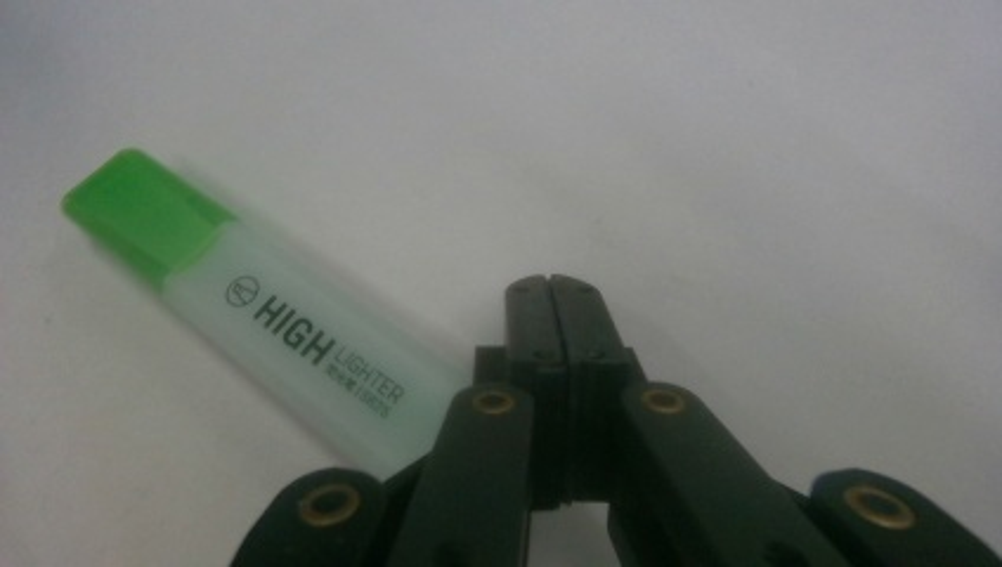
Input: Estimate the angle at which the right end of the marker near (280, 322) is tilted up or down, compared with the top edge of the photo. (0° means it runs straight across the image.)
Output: 38 degrees down.
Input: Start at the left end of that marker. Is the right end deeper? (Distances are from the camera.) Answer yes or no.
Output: No.
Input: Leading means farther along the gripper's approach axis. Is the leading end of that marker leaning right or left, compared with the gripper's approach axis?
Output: Left.
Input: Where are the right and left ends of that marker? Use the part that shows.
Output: (435, 442) and (91, 175)
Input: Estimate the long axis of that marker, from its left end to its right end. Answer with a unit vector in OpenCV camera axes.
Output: [0.81, 0.58, -0.10]
